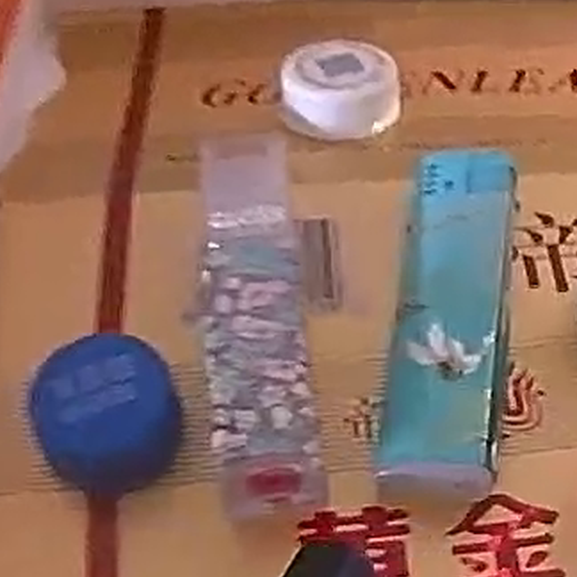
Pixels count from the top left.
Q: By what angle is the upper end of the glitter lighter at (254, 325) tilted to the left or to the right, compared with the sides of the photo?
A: To the left by 4 degrees
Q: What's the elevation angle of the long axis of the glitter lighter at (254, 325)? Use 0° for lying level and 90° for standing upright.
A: 5 degrees
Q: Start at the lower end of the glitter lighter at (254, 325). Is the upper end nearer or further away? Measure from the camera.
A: Further away
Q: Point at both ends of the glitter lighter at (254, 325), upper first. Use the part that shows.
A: (244, 137) and (272, 513)
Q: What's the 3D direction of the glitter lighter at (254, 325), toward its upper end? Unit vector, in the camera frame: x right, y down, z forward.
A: x=-0.07, y=-0.79, z=0.61
